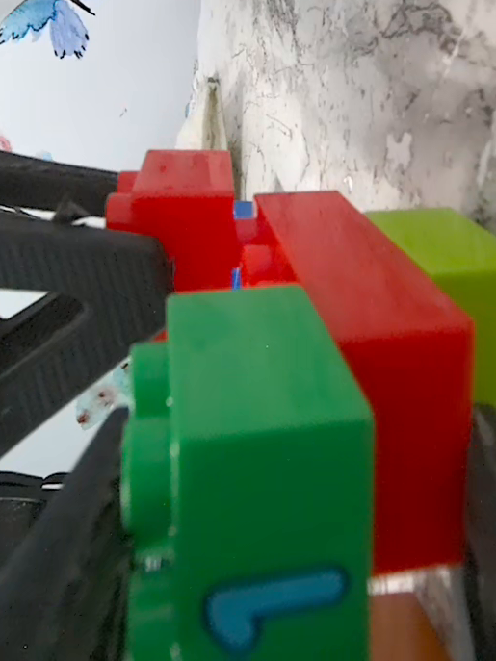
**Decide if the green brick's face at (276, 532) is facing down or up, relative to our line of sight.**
Down.

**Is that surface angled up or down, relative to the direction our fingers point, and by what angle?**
21° up.

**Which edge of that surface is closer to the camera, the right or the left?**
Left.

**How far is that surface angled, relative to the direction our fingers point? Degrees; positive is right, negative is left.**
15

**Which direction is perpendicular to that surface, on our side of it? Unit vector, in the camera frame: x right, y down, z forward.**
[0.18, 0.42, -0.89]

